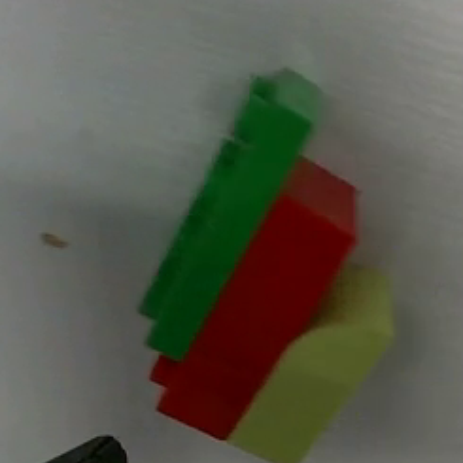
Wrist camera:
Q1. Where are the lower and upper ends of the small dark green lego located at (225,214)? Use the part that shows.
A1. (151,348) and (303,77)

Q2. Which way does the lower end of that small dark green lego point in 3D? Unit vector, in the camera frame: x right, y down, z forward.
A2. [-0.46, 0.79, 0.41]

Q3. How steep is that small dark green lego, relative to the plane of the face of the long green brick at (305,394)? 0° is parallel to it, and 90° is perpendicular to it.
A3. 1°

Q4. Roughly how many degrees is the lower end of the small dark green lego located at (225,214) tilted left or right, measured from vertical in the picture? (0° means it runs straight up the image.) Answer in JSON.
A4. {"direction": "left", "degrees": 29}

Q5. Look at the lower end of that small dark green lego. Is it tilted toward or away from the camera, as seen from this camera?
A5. Away

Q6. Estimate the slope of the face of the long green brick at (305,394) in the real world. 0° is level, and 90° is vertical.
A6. 1°

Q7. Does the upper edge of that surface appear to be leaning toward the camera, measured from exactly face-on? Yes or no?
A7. Yes

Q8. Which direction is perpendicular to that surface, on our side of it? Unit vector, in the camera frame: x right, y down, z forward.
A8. [-0.13, 0.37, -0.92]

